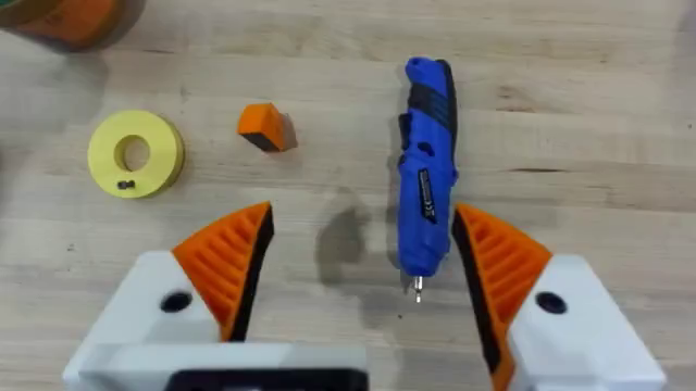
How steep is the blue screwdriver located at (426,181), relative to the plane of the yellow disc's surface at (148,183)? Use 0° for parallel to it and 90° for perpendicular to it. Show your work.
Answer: Ends: upper (433,57); lower (419,302)
Axis, lower to upper (right, down, forward): [0.08, -0.99, 0.10]
Other normal: [-0.05, -0.08, -1.00]
Result: 2°
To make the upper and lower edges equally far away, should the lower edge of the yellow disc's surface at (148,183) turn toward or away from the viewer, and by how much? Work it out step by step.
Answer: Normal (right, down, forward): [-0.05, -0.08, -1.00]
Result: turn it 7° away from the viewer
